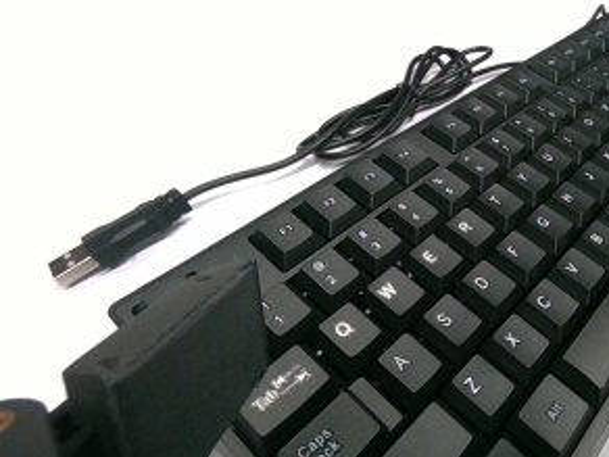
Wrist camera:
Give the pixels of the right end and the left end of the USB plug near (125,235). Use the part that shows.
(185,198) and (55,278)
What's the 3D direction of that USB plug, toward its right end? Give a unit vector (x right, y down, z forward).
[0.76, -0.59, 0.27]
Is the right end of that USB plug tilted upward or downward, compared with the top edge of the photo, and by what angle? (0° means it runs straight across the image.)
Up by 32 degrees
